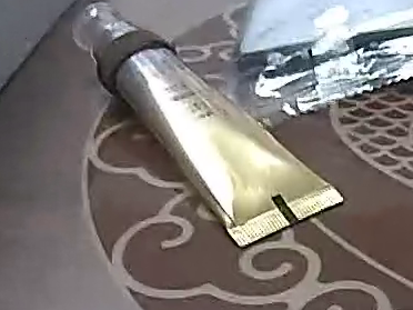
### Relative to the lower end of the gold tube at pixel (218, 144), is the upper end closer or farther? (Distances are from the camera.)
Farther

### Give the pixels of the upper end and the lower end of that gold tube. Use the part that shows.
(129, 56) and (307, 234)

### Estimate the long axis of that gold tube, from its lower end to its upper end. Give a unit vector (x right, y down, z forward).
(-0.55, -0.58, 0.61)

